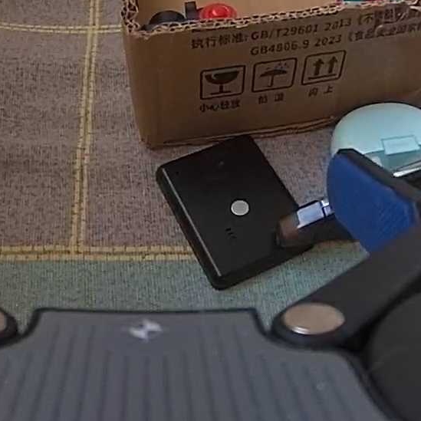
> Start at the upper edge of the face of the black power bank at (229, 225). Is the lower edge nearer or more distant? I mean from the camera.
Nearer
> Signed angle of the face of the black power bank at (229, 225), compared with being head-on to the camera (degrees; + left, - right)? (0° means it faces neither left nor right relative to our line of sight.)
-4
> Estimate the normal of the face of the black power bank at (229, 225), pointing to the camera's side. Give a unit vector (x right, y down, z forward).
(0.04, -0.52, -0.85)
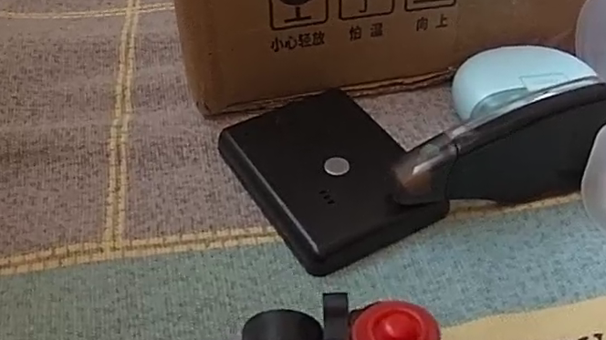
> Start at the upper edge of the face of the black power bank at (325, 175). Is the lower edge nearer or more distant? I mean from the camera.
Nearer
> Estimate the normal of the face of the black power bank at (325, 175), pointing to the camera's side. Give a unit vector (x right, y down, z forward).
(-0.02, -0.74, -0.68)
